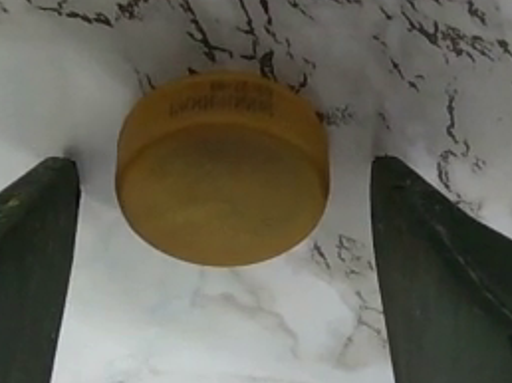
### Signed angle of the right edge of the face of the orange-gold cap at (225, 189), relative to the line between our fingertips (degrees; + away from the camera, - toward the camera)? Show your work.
Normal (right, down, forward): [0.02, 0.67, -0.74]
Line between the fingertips: [1.00, -0.01, 0.00]
Result: 0

